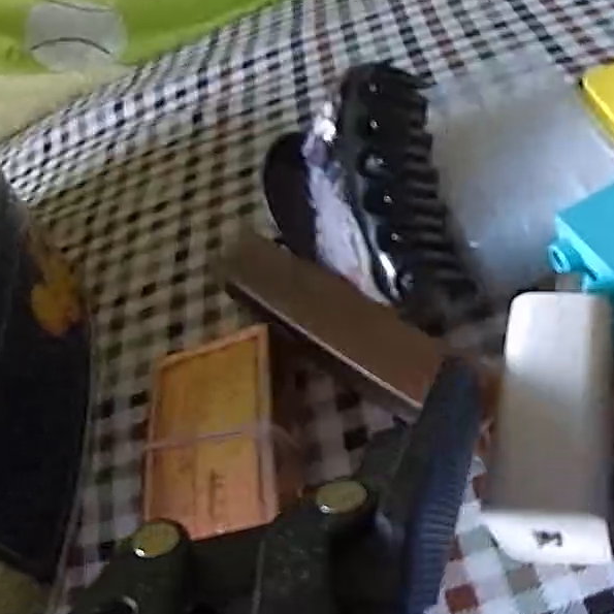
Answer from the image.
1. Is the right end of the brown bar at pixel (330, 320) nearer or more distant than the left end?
Nearer.
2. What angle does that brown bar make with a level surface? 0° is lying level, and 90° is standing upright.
1°.
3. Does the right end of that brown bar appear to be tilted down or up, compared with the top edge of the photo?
Down.
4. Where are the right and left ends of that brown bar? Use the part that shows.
(437, 389) and (226, 246)
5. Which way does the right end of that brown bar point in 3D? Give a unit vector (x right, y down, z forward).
x=0.60, y=0.40, z=-0.69
